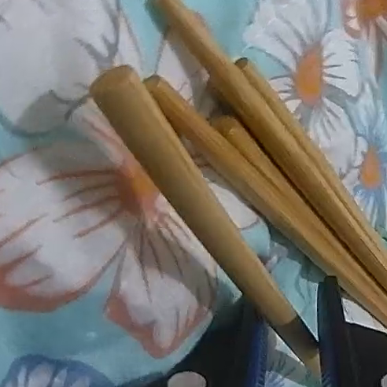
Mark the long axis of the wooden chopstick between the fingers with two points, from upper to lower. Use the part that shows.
[104, 71] and [319, 364]
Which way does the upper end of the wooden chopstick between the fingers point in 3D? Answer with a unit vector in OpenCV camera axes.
(-0.45, -0.63, -0.64)
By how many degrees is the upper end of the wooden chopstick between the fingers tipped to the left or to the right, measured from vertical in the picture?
left by 36 degrees
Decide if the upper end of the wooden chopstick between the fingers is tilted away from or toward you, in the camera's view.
toward
